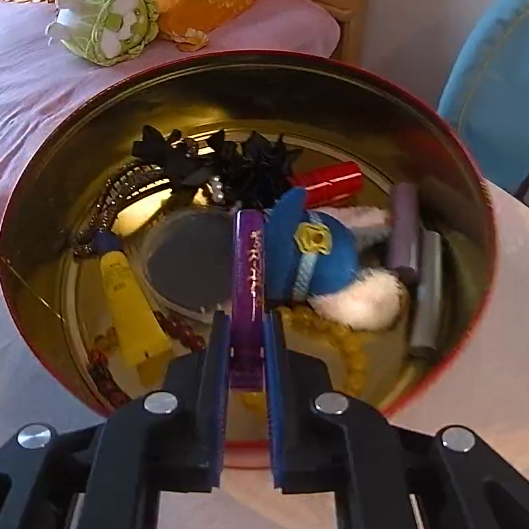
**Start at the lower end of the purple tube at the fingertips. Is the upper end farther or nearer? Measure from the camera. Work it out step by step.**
Ends: upper <252, 209>; lower <244, 390>
Axis, lower to upper (right, down, forward): [0.01, -0.81, 0.59]
Result: farther

